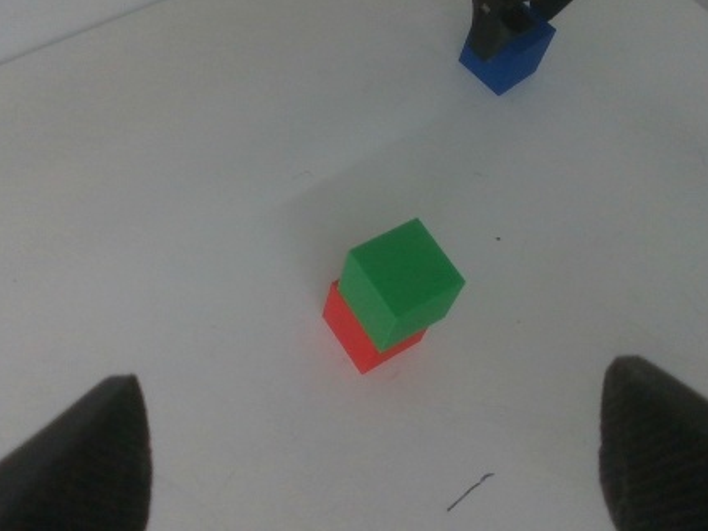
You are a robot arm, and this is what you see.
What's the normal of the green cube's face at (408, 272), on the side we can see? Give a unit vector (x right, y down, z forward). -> x=0.10, y=-0.42, z=-0.90
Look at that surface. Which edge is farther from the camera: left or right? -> the right edge
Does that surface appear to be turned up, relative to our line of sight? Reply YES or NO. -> YES
